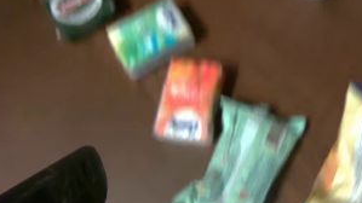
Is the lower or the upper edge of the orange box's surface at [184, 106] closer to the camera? lower
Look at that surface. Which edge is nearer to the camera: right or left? right
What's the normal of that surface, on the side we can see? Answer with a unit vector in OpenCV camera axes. x=-0.40, y=-0.21, z=-0.90
